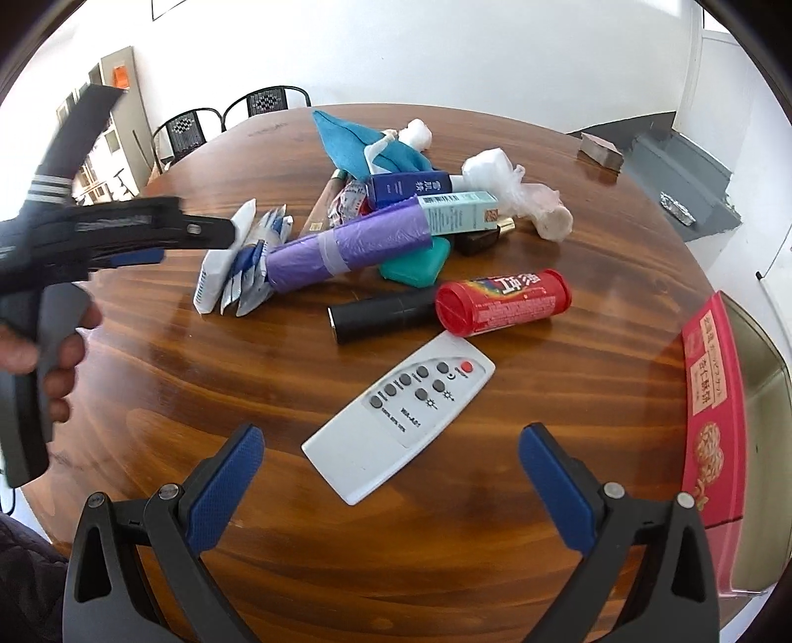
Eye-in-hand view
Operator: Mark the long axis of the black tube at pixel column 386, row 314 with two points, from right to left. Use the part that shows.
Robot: column 441, row 302 and column 330, row 326
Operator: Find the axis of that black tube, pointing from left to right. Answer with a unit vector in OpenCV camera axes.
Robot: (0.95, -0.22, 0.24)
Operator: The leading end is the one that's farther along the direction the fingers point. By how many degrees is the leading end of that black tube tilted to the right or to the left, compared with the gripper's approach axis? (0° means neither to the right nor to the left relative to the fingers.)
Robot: right by 75 degrees
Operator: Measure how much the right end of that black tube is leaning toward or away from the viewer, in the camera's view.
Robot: away by 13 degrees
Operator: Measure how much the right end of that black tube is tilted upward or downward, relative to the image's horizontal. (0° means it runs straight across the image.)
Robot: up by 13 degrees
